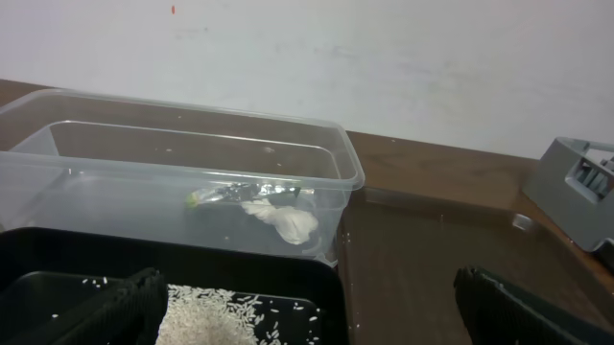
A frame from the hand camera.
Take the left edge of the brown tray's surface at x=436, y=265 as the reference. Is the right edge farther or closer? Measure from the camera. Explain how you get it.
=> Normal (right, down, forward): x=0.17, y=-0.83, z=-0.53
Result: farther
